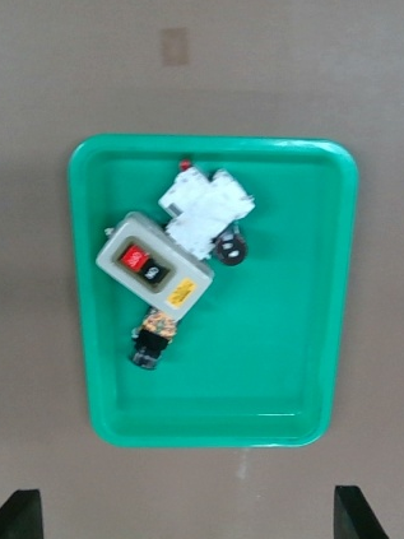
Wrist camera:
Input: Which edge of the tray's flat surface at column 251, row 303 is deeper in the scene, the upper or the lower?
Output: the lower edge
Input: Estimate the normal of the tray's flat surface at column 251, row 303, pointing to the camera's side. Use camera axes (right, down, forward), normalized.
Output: x=0.00, y=0.30, z=-0.95
